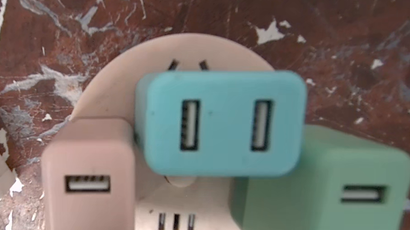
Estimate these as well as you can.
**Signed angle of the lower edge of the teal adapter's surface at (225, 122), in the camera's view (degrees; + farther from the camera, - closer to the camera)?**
7

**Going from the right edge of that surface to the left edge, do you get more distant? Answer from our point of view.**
no

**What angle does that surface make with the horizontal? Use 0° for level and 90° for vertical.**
2 degrees

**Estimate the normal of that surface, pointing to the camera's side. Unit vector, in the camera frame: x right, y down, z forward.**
(0.28, 0.10, -0.95)

